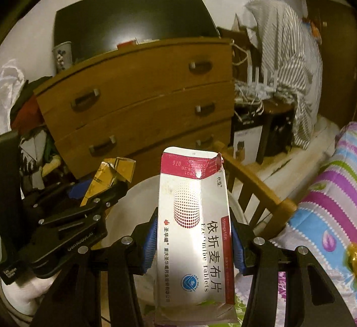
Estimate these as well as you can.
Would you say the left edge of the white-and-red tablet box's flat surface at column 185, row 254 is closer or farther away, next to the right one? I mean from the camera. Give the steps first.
Normal (right, down, forward): [0.20, -0.57, -0.80]
Result: Closer

